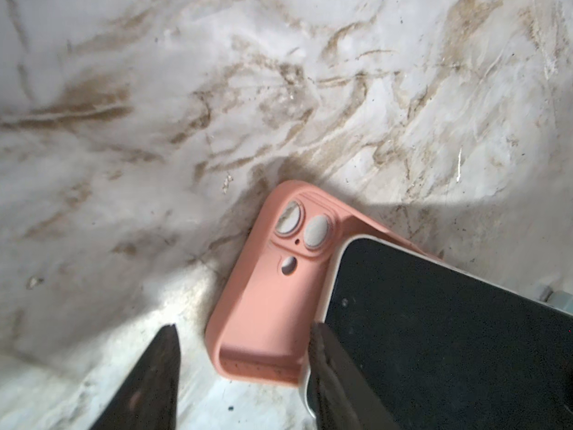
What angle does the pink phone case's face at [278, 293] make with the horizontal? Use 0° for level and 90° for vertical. 6°
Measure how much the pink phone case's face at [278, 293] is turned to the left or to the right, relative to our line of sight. to the right by 30°
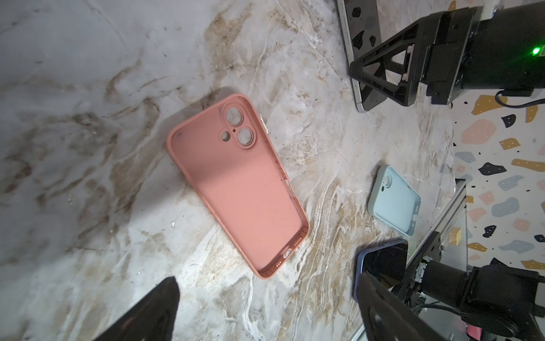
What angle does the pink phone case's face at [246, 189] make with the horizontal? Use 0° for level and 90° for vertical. 0°
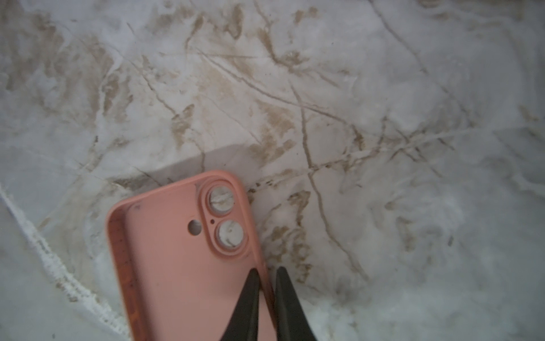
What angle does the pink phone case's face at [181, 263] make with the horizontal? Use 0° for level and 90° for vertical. 2°
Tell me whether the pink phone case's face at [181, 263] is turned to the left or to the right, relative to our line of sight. to the left
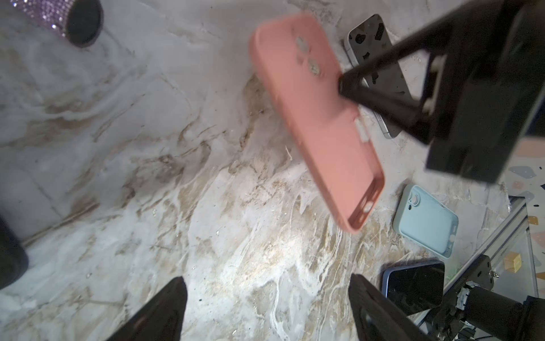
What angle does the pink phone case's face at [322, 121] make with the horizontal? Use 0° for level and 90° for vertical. 14°
